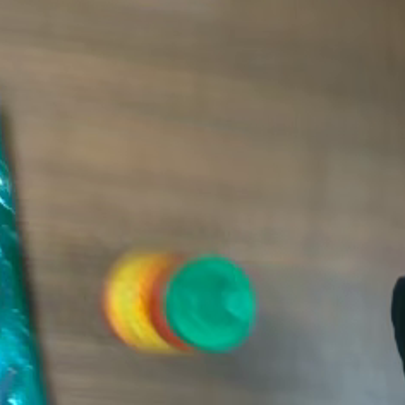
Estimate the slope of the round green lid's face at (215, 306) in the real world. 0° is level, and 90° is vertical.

2°

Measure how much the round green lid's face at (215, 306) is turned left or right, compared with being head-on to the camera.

Right by 21°

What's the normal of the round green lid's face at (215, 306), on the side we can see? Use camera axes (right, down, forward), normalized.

(0.33, -0.14, -0.93)

